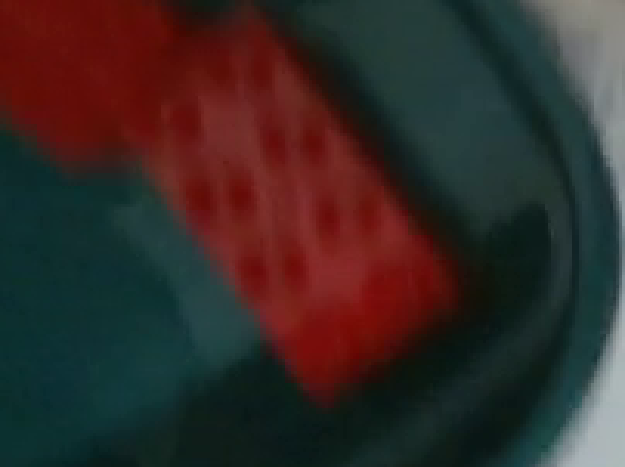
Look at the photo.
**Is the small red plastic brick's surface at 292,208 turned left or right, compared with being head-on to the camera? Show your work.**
Normal (right, down, forward): (-0.42, 0.00, -0.91)
Result: left

